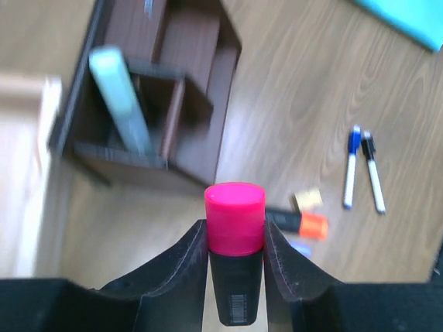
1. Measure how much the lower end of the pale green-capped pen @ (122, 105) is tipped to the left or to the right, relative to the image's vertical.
21° right.
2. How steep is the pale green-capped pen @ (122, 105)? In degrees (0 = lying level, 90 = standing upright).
60°.
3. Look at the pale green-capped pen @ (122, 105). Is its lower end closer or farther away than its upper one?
Farther away.
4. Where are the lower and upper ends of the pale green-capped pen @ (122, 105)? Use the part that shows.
(142, 158) and (100, 46)
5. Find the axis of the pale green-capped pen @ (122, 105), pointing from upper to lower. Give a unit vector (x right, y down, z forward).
x=0.06, y=0.68, z=0.73
